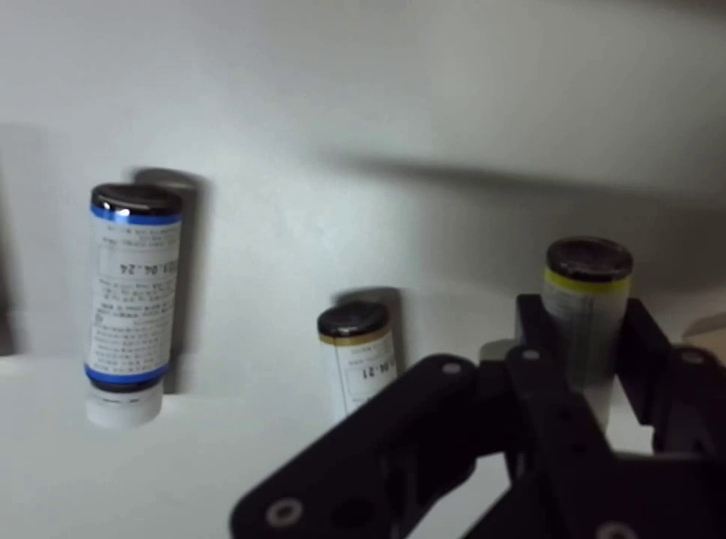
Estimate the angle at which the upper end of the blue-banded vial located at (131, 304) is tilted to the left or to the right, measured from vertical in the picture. to the right by 4°
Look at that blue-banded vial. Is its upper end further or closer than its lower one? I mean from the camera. closer
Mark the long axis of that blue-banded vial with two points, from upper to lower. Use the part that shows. (140, 184) and (123, 428)
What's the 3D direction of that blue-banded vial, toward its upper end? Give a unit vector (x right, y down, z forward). x=0.18, y=-0.93, z=-0.32
